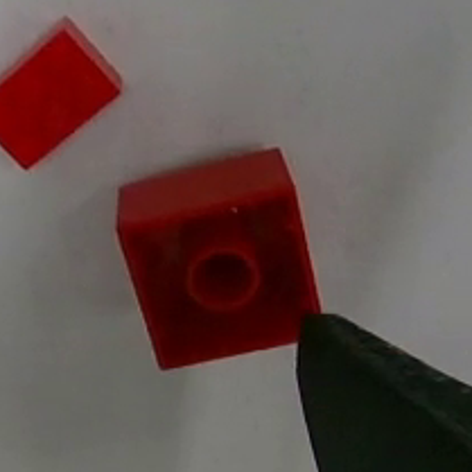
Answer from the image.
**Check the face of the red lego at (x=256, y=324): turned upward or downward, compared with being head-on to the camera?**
Down.

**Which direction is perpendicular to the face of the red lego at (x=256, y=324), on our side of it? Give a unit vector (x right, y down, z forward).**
[0.07, 0.39, -0.92]

